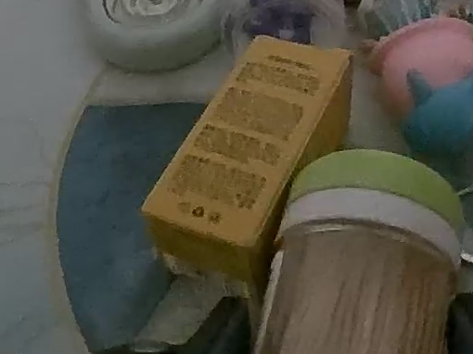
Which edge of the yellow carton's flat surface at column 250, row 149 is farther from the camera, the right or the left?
left
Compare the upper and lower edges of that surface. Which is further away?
upper
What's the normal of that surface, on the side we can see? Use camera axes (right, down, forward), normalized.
x=-0.13, y=-0.59, z=-0.80
